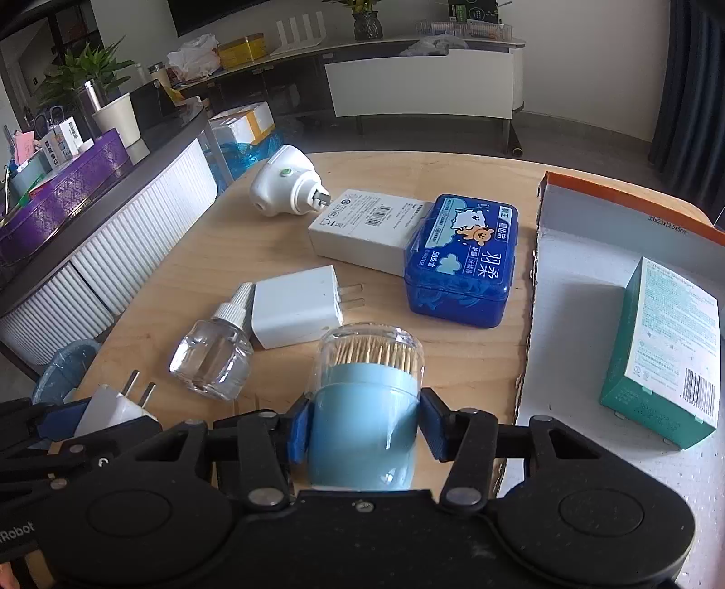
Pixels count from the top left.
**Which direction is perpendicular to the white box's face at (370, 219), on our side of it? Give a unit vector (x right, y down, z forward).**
(-0.14, -0.67, -0.73)

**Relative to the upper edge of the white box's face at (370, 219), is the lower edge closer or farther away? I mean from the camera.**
closer

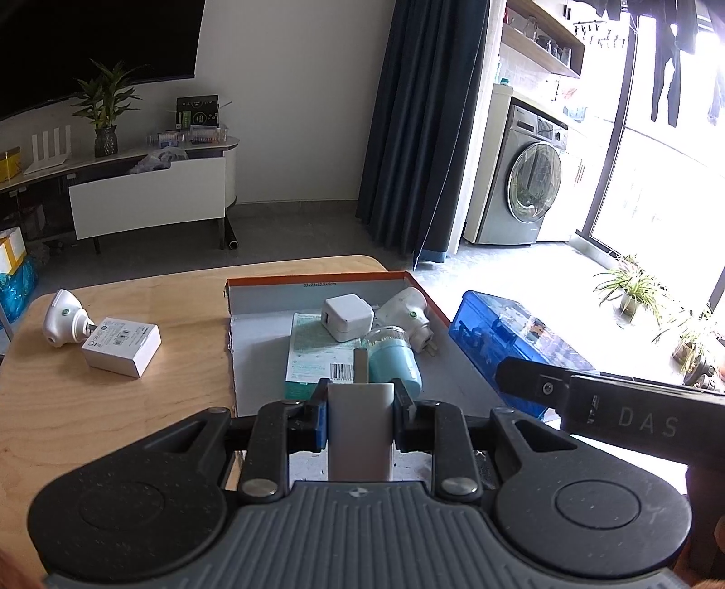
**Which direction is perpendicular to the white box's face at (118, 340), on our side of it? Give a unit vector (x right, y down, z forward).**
(0.15, -0.84, -0.52)

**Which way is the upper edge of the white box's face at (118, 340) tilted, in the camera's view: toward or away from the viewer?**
away

